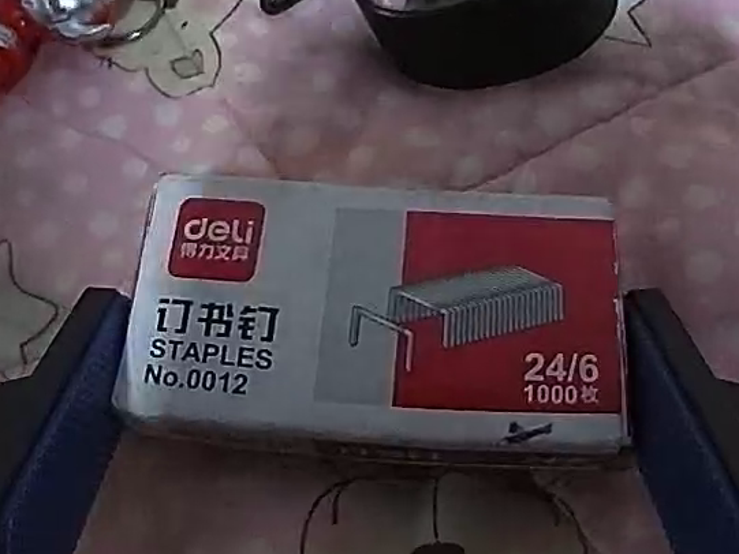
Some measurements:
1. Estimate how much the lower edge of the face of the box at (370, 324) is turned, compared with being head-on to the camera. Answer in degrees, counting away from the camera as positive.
-22
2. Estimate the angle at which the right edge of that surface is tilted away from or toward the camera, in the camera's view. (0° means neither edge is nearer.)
3 degrees toward the camera.
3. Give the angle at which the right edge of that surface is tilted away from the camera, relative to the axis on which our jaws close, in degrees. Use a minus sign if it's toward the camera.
-3
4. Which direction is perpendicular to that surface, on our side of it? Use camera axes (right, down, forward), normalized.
x=-0.04, y=-0.42, z=-0.91
